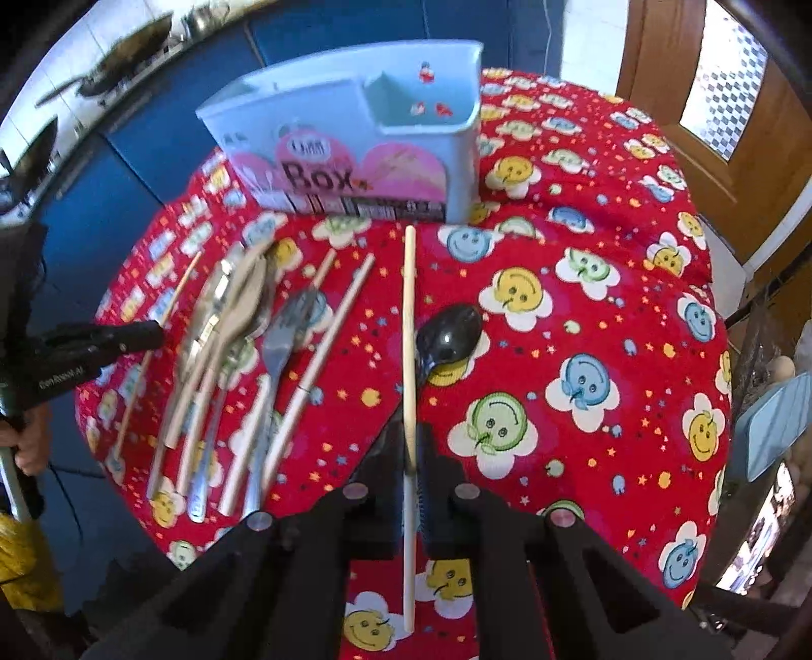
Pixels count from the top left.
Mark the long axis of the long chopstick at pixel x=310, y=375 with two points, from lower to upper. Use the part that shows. x=258, y=498 and x=373, y=255
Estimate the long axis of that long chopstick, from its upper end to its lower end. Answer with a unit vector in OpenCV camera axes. (-0.39, 0.86, -0.32)
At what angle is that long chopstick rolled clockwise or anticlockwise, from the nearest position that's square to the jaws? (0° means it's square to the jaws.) 26 degrees clockwise
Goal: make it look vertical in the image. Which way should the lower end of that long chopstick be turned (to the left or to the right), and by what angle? turn it 25 degrees right
